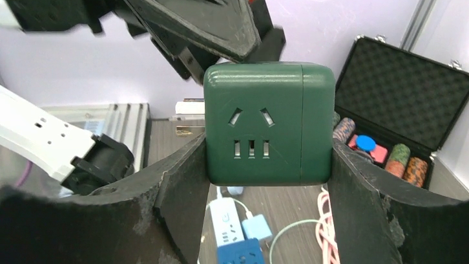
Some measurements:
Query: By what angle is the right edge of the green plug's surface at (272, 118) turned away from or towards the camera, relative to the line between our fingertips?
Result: Away by 2 deg
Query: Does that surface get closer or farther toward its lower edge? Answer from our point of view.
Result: Farther
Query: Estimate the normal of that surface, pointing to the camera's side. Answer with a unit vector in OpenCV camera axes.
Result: (-0.11, 0.25, -0.96)
